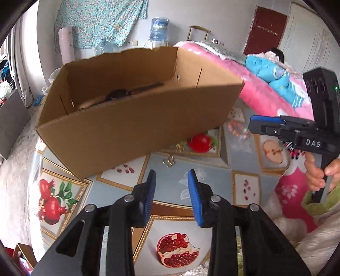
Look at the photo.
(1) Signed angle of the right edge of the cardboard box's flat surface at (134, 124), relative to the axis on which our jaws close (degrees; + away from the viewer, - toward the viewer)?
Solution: 29
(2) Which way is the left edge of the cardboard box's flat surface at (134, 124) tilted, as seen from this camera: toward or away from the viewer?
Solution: toward
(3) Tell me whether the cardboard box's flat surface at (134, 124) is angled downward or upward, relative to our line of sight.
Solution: down
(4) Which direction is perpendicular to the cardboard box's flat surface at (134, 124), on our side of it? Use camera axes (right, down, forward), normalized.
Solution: [0.49, 0.74, -0.47]
